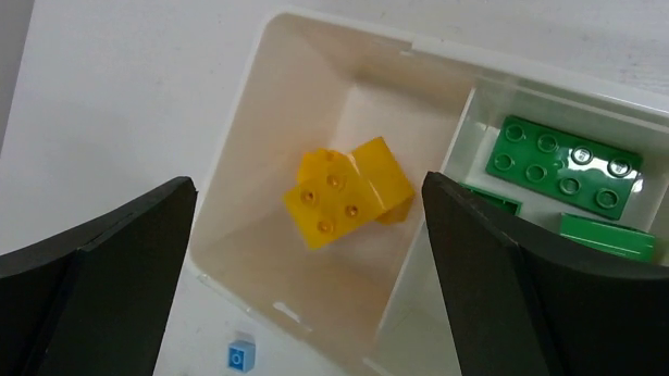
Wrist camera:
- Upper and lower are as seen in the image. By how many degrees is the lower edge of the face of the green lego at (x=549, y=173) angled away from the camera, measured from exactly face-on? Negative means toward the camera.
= -2
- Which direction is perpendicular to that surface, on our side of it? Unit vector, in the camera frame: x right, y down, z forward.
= (-0.46, 0.00, -0.89)
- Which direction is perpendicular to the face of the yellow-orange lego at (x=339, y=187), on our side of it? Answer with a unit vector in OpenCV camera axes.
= (-0.40, -0.12, -0.91)
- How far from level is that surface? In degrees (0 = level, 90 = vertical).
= 7 degrees
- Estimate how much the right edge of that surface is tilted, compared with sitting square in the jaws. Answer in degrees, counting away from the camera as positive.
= -24
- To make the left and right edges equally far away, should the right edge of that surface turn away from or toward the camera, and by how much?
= turn it away from the camera by 23 degrees
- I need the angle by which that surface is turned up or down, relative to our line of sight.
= up by 7 degrees
